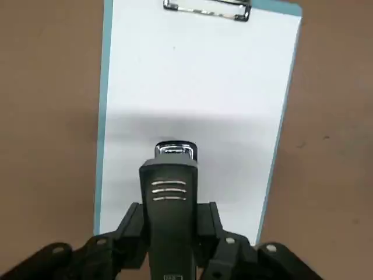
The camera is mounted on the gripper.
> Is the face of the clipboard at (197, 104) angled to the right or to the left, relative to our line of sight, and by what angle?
to the right by 7°
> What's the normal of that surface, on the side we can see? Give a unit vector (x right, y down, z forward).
(0.07, 0.19, -0.98)
